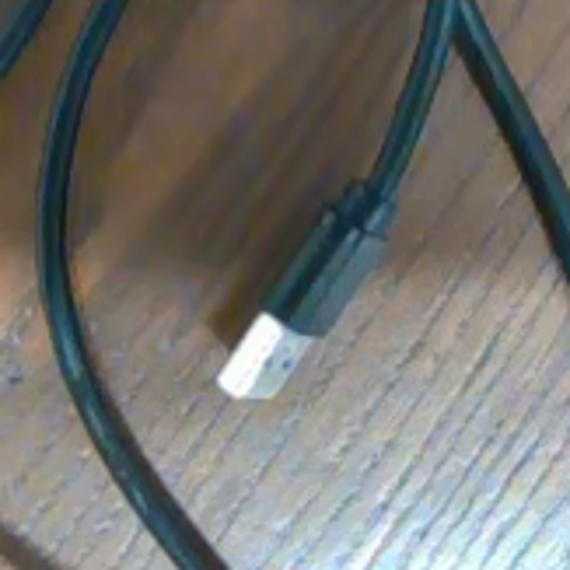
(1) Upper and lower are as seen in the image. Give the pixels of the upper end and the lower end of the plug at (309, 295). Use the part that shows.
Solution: (379, 193) and (236, 399)
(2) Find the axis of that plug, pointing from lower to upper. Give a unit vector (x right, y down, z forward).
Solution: x=0.58, y=-0.81, z=0.00
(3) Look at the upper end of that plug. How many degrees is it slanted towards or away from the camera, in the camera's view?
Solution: 0°
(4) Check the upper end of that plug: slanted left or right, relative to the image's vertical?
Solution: Right
